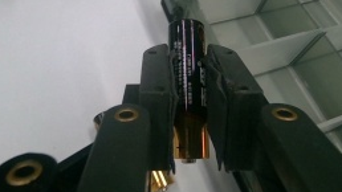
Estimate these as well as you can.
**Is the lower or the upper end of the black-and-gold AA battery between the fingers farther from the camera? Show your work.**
Ends: lower [193, 162]; upper [187, 18]
Axis, upper to lower (right, down, forward): x=0.02, y=0.98, z=-0.17
Result: Upper

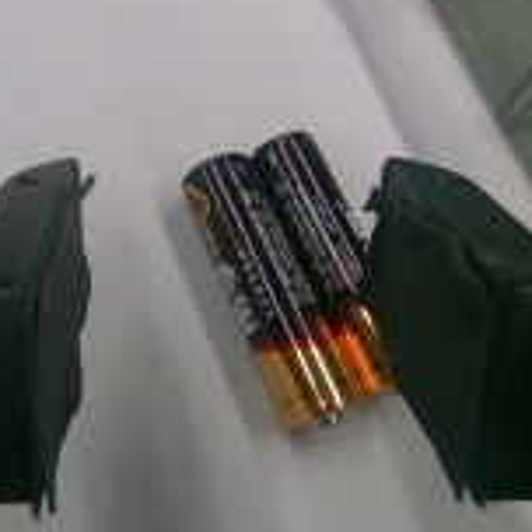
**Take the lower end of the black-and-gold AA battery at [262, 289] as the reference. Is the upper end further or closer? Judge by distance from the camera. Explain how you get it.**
Ends: upper [208, 160]; lower [320, 427]
Axis, lower to upper (right, down, forward): x=-0.37, y=-0.89, z=0.28
Result: Further

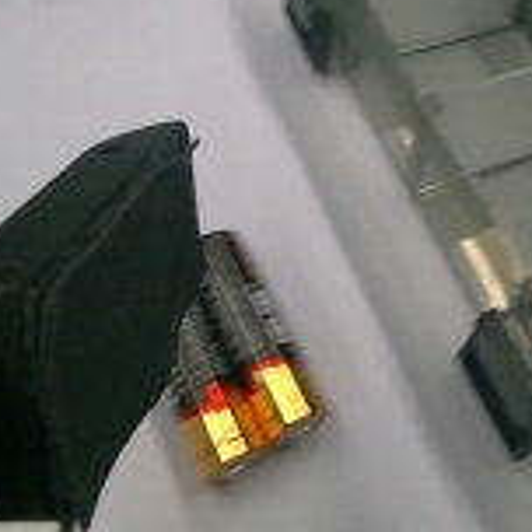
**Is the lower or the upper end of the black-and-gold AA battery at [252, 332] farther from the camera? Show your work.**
Ends: lower [296, 434]; upper [210, 234]
Axis, upper to lower (right, down, forward): x=0.38, y=0.80, z=-0.46
Result: Upper

